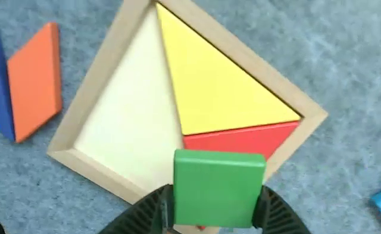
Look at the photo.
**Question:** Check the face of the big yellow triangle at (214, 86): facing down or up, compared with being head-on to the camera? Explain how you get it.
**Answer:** Normal (right, down, forward): x=-0.04, y=0.27, z=-0.96
Result: Down.

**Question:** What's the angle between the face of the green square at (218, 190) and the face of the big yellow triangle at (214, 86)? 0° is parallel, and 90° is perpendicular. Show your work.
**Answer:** Normal (right, down, forward): x=-0.05, y=0.34, z=-0.94
Other normal: x=-0.04, y=0.27, z=-0.96
Result: 5°.

